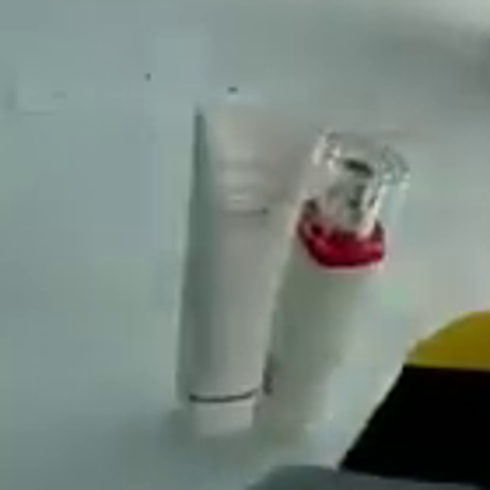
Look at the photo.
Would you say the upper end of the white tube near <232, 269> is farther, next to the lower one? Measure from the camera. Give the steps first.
Ends: upper <261, 102>; lower <218, 436>
Axis, lower to upper (right, down, forward): [0.16, -0.81, -0.57]
Result: No.

